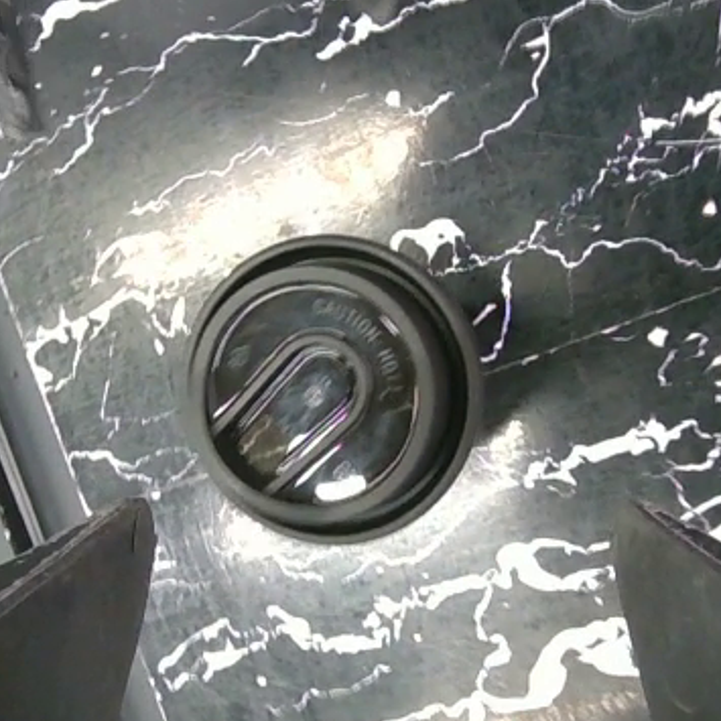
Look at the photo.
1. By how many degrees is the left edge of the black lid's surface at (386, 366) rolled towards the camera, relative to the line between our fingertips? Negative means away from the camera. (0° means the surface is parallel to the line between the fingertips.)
-14
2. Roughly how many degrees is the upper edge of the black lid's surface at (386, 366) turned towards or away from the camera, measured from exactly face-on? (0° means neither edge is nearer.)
Towards by 1°.
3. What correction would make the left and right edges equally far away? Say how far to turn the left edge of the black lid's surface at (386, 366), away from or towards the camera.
Turn it towards the camera by 15°.
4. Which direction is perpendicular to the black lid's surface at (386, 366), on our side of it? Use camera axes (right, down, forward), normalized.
x=-0.28, y=0.02, z=-0.96
